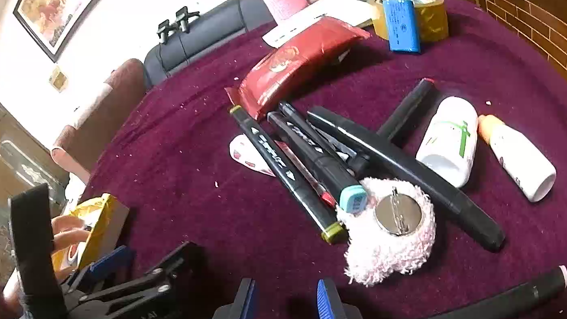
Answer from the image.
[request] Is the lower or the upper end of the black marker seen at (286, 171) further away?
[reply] Upper
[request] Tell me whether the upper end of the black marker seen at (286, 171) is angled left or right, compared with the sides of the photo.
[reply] Left
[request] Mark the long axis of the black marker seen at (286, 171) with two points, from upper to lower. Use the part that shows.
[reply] (232, 107) and (338, 238)
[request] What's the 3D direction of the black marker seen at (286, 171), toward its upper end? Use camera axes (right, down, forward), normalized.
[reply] (-0.50, -0.61, 0.61)
